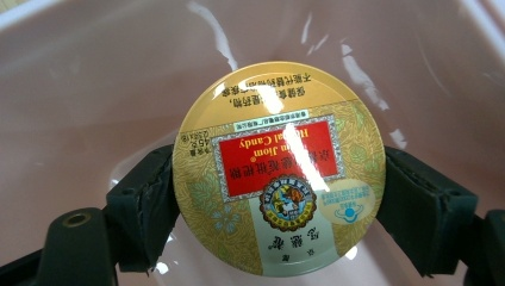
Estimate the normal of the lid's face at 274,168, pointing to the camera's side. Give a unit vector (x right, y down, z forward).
(0.05, -0.03, -1.00)

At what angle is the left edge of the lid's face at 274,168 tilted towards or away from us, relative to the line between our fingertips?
2 degrees towards

